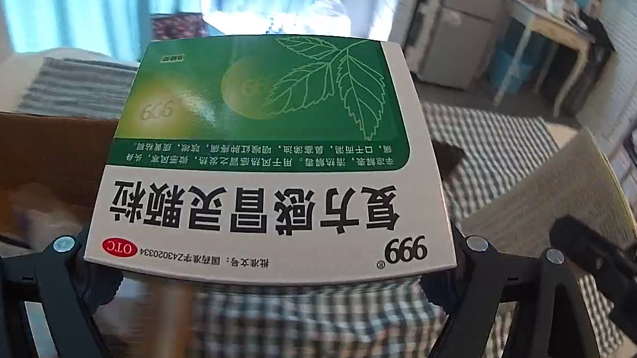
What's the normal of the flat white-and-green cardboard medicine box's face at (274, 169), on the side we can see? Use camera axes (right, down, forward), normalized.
(0.11, -0.40, -0.91)
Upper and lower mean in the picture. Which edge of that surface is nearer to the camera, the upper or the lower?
the lower edge
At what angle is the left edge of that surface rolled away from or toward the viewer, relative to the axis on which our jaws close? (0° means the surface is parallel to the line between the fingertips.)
away from the viewer by 2 degrees
